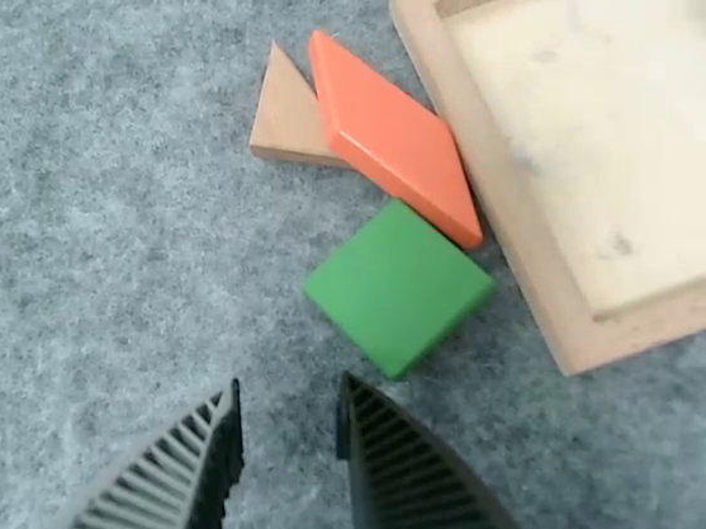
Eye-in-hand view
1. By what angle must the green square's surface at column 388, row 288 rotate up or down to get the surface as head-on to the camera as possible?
Turn it down by 11°
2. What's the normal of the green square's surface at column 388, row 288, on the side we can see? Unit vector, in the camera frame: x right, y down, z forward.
(0.02, -0.23, -0.97)
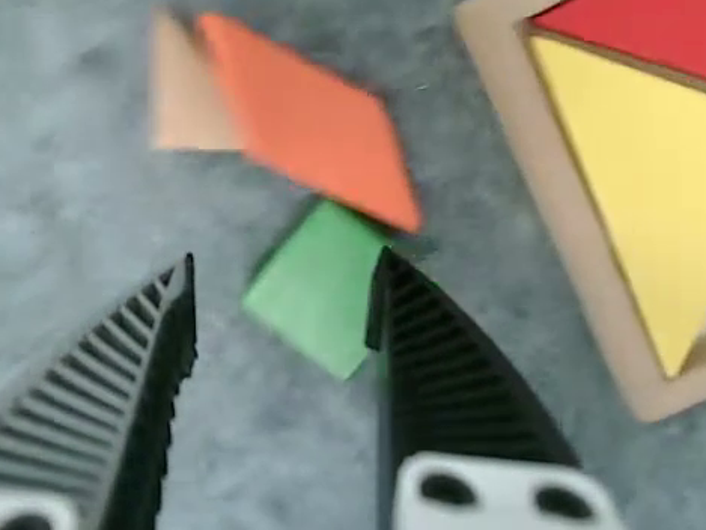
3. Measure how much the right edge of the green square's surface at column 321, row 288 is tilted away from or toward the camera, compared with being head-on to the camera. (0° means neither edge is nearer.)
Away by 6°
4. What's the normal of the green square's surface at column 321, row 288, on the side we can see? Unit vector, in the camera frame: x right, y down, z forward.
(0.14, 0.39, -0.91)
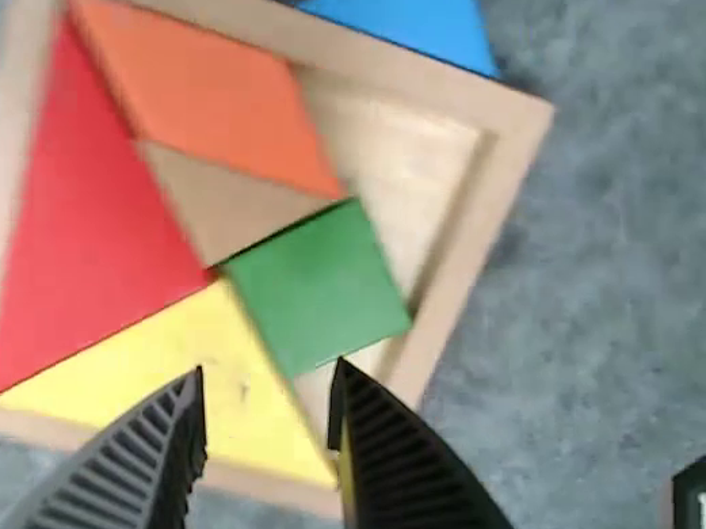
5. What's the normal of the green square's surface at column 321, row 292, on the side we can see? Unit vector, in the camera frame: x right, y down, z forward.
(0.12, 0.37, -0.92)
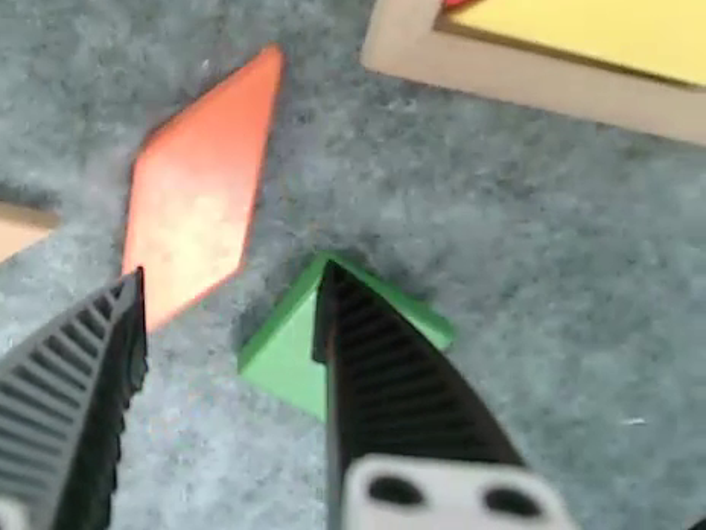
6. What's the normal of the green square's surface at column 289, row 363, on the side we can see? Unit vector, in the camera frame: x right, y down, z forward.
(0.07, 0.52, -0.85)
